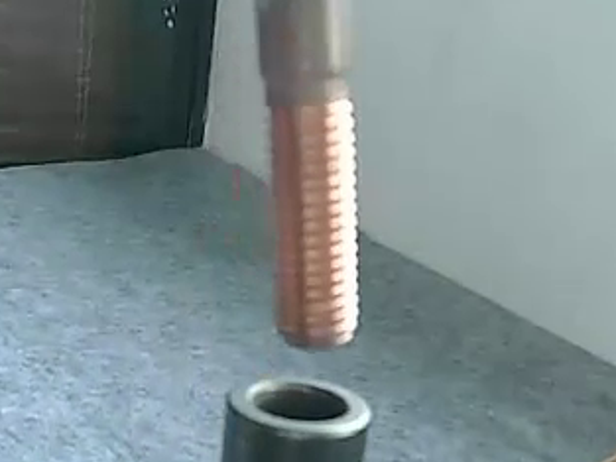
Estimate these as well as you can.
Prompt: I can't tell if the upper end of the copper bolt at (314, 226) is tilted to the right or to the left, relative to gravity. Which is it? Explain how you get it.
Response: Ends: upper (313, 99); lower (315, 347)
Axis, lower to upper (right, down, forward): [0.00, -0.99, -0.12]
Up: [0.14, -0.93, -0.33]
Result: To the left

